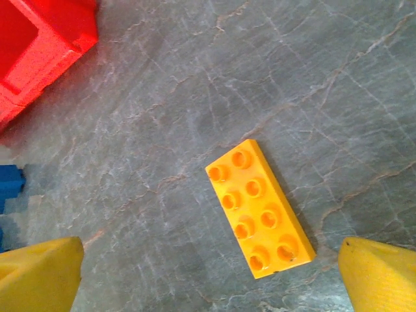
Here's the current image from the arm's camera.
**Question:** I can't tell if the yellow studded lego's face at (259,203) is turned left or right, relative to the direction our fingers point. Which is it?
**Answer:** left

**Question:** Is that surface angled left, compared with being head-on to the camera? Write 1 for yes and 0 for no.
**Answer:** 1

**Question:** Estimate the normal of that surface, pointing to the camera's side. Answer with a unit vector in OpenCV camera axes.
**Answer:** [-0.57, 0.00, -0.82]

